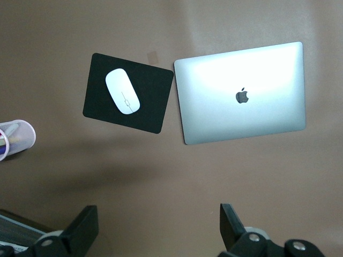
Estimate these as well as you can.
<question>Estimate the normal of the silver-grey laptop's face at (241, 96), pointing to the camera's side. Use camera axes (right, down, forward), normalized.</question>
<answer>[-0.05, 0.17, -0.98]</answer>
